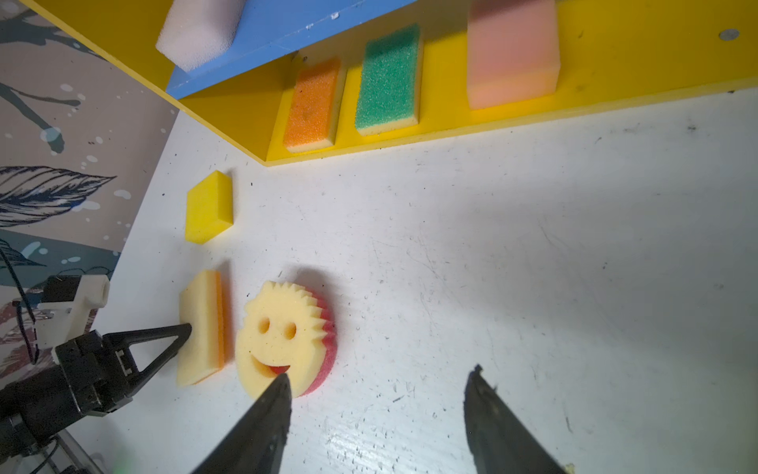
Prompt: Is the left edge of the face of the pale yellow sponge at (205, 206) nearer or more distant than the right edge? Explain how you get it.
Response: Normal (right, down, forward): [-0.42, -0.26, -0.87]
Result: more distant

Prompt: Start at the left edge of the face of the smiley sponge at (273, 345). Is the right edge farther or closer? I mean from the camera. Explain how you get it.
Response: Normal (right, down, forward): [-0.42, -0.29, -0.86]
Result: closer

